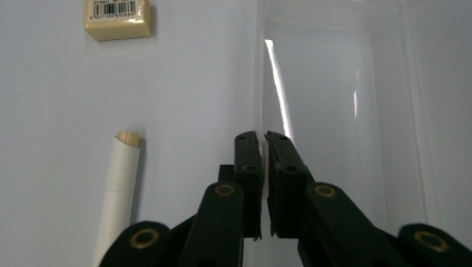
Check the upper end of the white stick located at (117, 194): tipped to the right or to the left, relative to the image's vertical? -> To the right.
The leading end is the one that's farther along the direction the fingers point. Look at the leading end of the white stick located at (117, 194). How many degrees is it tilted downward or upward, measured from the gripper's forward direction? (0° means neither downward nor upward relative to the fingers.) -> Upward by 62°.
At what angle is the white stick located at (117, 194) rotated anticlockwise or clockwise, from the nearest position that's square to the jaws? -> Clockwise by 8°.
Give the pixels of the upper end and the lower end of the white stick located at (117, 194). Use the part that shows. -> (130, 132) and (103, 266)
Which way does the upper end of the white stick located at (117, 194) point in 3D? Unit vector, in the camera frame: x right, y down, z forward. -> [0.13, -0.98, 0.18]
